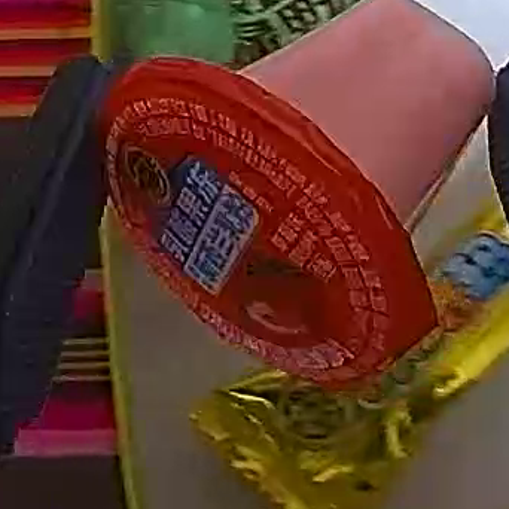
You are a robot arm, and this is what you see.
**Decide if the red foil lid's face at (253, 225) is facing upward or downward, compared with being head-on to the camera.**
downward

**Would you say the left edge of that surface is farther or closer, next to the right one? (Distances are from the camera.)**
farther

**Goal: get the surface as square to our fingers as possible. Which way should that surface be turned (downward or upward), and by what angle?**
turn it 3° upward

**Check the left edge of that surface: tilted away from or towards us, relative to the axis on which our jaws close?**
away from us

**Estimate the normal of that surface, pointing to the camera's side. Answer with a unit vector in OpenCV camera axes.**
[-0.56, 0.58, -0.59]

